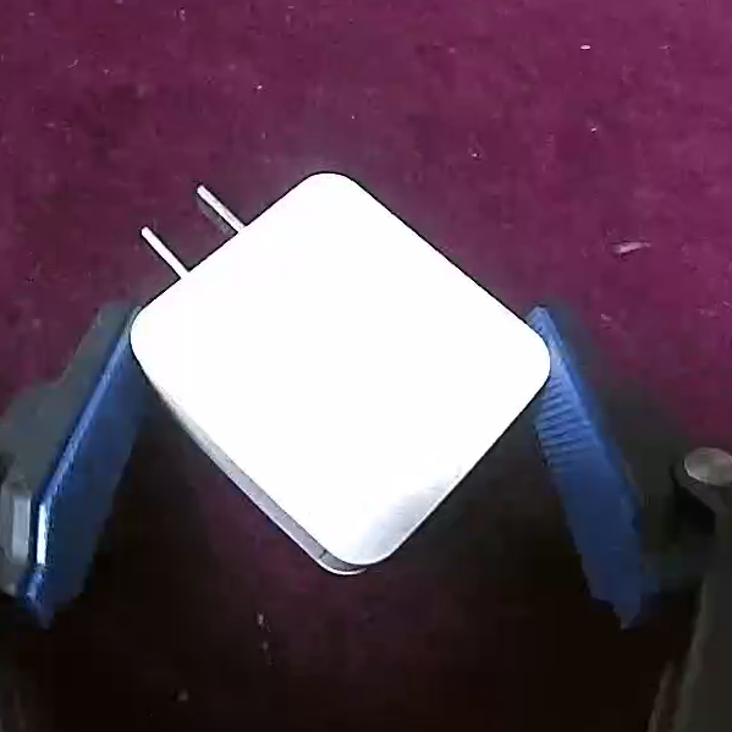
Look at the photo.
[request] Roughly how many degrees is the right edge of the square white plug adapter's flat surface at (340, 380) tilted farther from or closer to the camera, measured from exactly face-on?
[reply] farther by 3 deg
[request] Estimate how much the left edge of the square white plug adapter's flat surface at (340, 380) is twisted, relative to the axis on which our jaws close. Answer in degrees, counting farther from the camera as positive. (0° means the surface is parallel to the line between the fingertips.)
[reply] -2
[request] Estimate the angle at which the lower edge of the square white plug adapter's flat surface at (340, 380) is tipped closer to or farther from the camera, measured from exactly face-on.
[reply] closer by 16 deg
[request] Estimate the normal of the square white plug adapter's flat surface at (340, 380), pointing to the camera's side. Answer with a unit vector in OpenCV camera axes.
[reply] (0.08, -0.30, -0.95)
